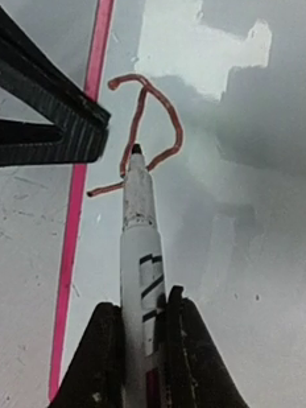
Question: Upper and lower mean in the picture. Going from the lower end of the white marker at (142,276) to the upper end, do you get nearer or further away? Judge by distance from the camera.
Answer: further away

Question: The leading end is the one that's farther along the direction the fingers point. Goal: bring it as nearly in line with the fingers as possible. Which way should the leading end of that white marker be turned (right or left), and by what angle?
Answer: turn it right by 1°

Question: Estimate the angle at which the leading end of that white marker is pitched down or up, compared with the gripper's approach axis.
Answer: up by 2°

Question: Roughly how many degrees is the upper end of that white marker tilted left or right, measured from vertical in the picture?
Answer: left by 2°

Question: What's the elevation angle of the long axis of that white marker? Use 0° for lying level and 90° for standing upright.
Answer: 24°

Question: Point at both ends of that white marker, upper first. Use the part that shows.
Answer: (138,144) and (146,407)

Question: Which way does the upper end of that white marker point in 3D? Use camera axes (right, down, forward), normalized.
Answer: [-0.04, -0.68, 0.73]

